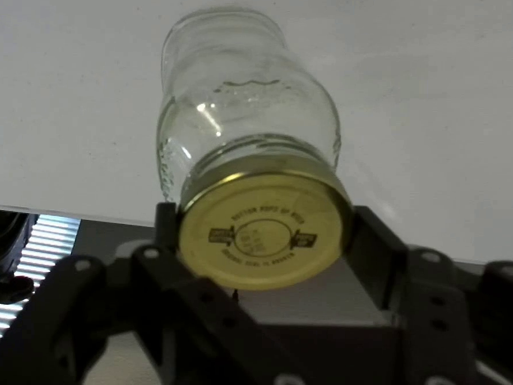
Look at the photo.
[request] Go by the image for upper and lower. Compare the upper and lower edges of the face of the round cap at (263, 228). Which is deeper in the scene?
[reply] the lower edge
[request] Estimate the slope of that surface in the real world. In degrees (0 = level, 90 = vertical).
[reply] 7°
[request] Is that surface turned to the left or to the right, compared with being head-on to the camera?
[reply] to the right
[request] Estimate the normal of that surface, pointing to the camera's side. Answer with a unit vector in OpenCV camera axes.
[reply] x=0.16, y=0.49, z=-0.86
